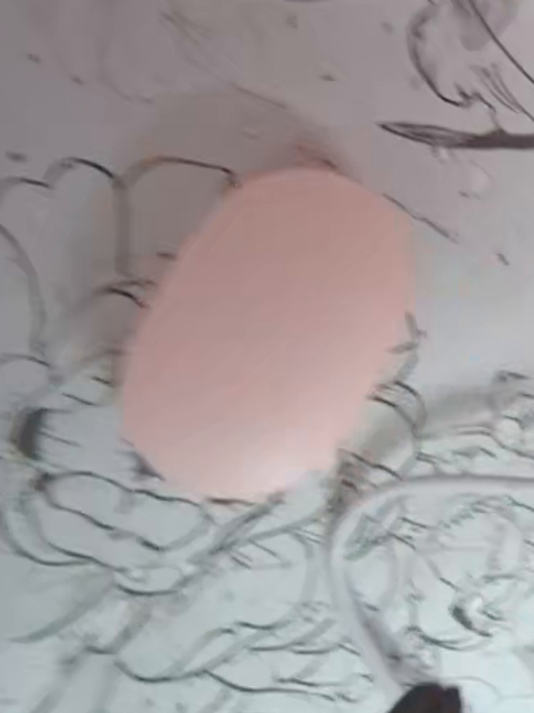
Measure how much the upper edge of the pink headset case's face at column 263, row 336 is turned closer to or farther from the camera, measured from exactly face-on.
Closer by 1 degree.

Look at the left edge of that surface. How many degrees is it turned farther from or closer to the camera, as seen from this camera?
Closer by 4 degrees.

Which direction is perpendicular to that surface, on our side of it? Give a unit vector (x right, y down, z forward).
[0.07, 0.03, -1.00]

